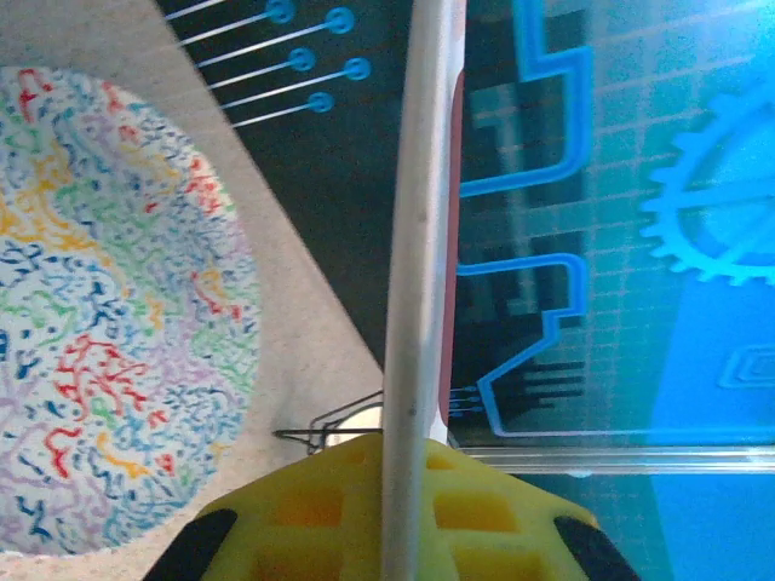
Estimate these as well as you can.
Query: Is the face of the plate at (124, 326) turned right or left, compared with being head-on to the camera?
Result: Right
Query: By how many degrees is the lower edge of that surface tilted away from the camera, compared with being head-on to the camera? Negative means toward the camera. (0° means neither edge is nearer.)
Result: -6
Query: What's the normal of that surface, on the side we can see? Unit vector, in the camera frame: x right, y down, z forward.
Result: (0.95, -0.11, -0.29)
